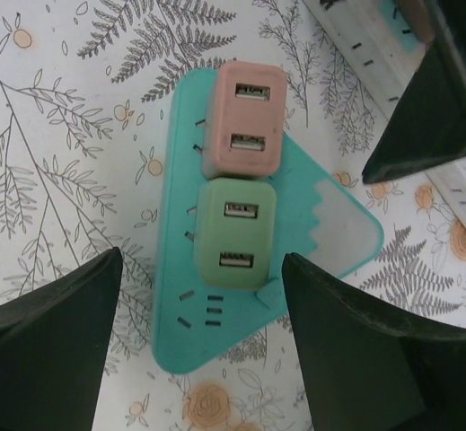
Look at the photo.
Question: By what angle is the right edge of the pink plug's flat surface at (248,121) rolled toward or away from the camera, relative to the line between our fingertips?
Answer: Away by 7 degrees

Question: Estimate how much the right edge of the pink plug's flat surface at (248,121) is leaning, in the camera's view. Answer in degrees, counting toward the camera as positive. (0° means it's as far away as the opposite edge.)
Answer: -14

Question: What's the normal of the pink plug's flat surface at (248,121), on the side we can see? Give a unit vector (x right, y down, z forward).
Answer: (0.19, 0.04, -0.98)

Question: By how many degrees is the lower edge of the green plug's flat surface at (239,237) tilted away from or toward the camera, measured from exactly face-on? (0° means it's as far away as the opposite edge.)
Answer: Away by 6 degrees

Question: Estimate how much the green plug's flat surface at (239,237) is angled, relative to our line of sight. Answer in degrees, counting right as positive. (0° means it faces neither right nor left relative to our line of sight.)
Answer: 14

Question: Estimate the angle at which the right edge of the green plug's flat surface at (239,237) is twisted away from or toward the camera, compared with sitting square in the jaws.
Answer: Away by 9 degrees

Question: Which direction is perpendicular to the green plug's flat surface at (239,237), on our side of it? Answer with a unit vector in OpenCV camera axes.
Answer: (0.23, 0.05, -0.97)

